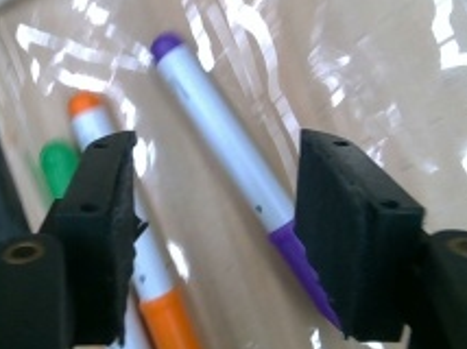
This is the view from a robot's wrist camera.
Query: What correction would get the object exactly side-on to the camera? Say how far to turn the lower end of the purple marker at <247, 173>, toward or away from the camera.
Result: Turn it 5° toward the camera
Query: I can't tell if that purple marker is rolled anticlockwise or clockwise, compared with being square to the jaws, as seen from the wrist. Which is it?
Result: Anticlockwise
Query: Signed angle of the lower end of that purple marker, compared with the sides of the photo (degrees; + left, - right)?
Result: -31
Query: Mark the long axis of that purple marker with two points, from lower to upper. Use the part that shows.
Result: <339, 325> and <162, 34>
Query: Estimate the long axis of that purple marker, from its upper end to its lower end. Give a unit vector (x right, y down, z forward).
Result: [0.51, 0.86, 0.06]
